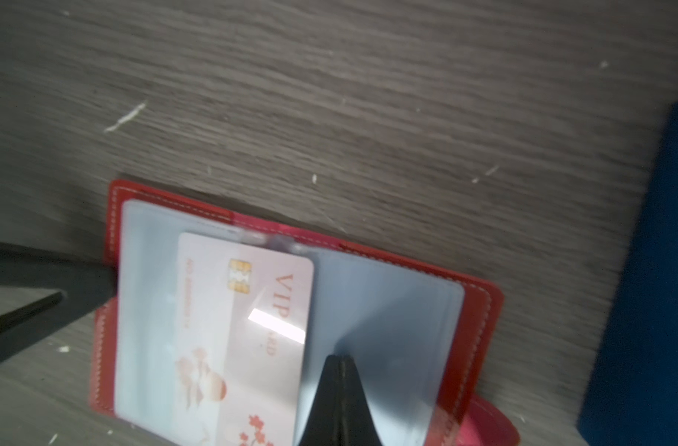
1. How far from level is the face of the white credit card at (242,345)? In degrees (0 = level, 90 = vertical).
2 degrees
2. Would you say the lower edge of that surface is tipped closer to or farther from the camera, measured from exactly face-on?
farther
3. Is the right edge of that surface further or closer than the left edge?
closer
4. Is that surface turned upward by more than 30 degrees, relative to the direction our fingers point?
no
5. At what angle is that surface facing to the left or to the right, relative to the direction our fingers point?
left by 11 degrees
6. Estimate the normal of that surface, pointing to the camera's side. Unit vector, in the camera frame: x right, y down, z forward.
x=-0.19, y=0.12, z=-0.97
